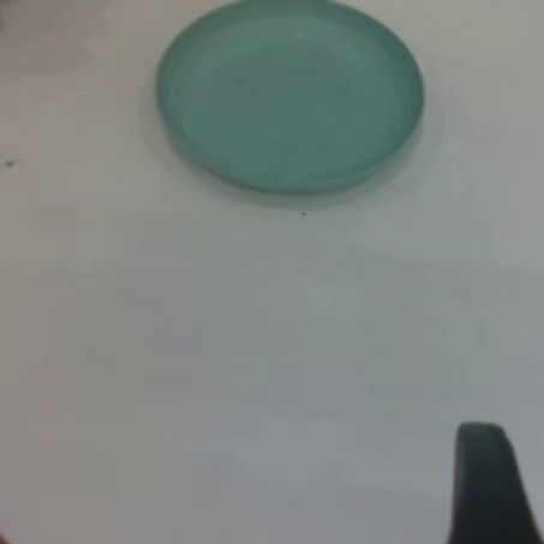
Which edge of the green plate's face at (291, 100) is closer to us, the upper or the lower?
lower

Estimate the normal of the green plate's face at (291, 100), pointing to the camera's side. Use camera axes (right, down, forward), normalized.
[-0.01, -0.51, -0.86]

